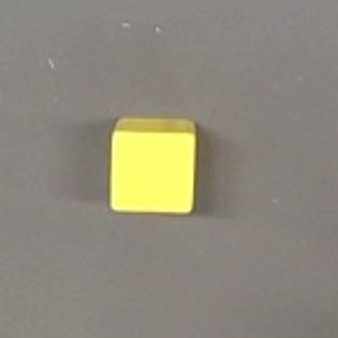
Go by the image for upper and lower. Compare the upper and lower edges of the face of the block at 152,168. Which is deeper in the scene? lower
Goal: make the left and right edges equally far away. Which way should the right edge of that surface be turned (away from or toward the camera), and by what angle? turn it 4 degrees away from the camera
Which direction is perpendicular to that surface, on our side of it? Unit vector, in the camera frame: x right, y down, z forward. x=-0.05, y=0.20, z=-0.98
